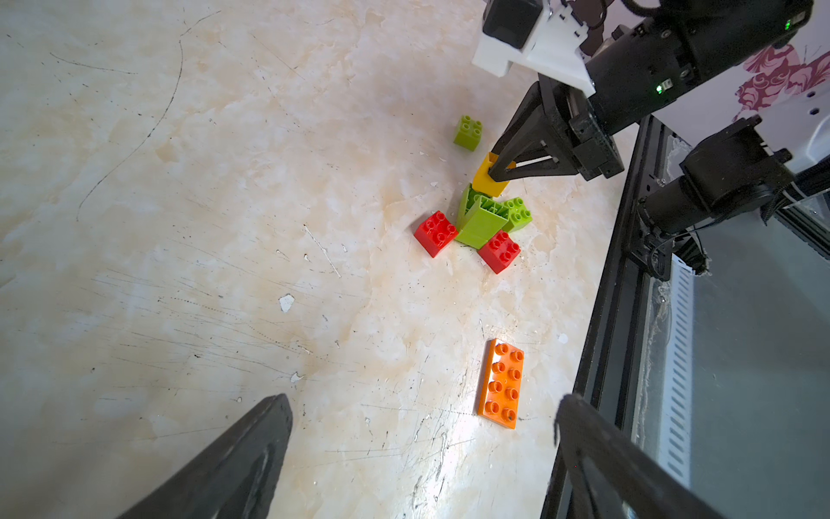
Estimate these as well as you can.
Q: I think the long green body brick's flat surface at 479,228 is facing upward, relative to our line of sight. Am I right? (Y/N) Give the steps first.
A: Normal (right, down, forward): x=-0.16, y=0.80, z=-0.58
Result: N
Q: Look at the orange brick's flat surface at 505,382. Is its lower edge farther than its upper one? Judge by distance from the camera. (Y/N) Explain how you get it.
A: Normal (right, down, forward): x=0.21, y=-0.46, z=-0.86
Result: N
